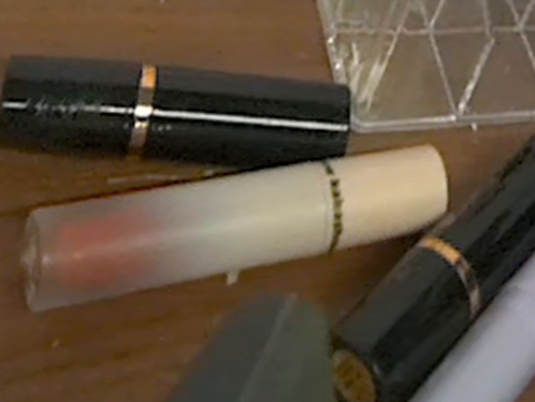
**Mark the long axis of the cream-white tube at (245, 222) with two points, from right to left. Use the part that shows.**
(447, 181) and (22, 266)

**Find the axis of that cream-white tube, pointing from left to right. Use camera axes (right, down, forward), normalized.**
(0.95, -0.11, 0.29)

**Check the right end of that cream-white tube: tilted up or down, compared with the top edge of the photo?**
Up

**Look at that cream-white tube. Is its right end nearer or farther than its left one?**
Farther

